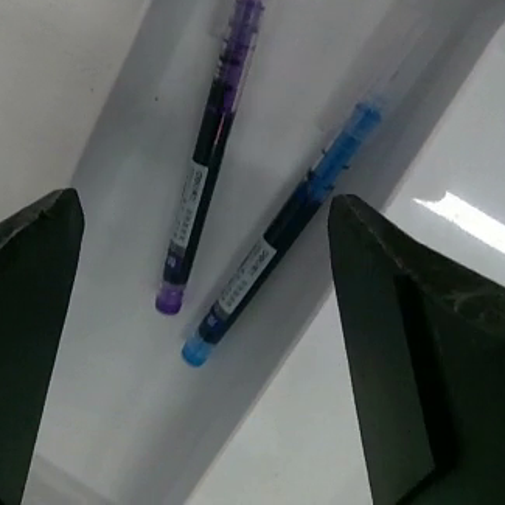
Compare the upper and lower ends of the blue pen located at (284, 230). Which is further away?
lower
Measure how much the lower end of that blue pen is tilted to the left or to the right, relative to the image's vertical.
36 degrees left
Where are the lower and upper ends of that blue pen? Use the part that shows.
(187, 363) and (378, 101)
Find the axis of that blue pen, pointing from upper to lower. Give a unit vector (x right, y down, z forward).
(-0.52, 0.71, 0.47)
